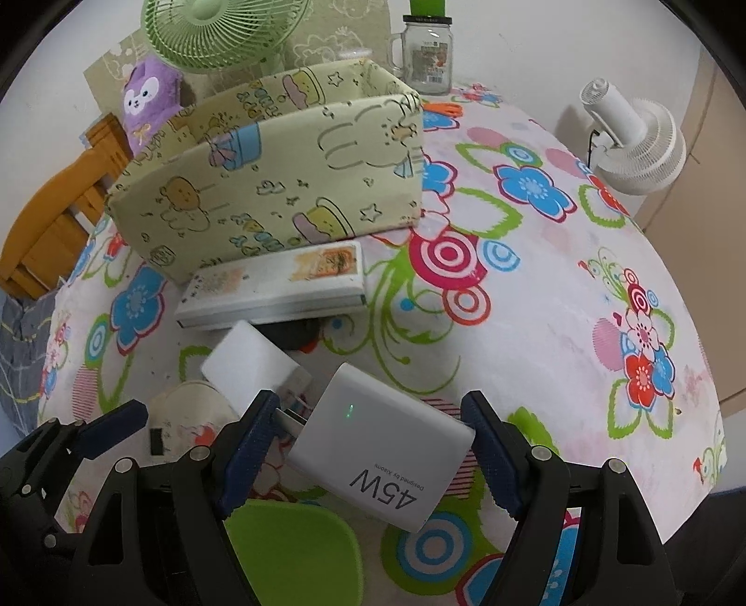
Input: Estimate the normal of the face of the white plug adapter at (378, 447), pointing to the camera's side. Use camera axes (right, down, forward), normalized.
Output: (-0.07, -0.44, -0.89)
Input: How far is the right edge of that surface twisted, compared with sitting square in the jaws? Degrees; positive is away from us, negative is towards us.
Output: -4
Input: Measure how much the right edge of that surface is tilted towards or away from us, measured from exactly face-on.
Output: towards us by 3°
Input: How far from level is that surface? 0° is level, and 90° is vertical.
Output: 5°
